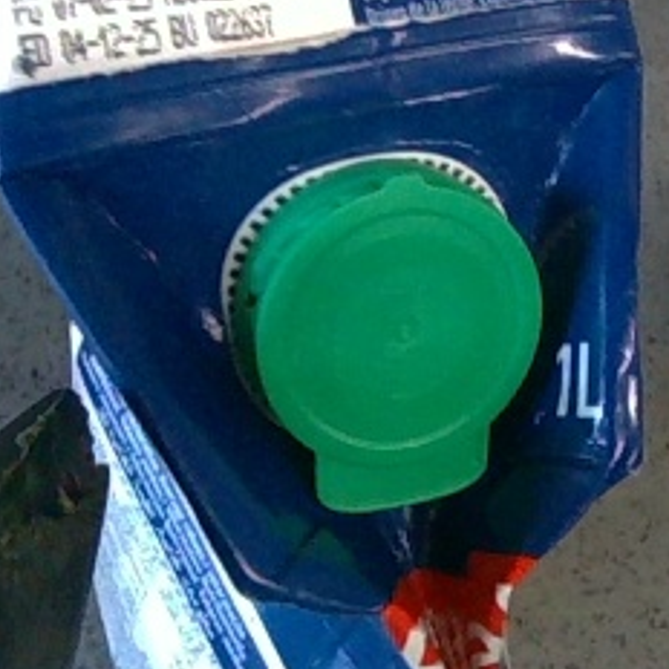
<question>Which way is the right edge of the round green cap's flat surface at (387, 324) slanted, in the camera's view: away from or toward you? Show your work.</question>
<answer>Normal (right, down, forward): [0.25, 0.26, -0.93]
Result: away</answer>
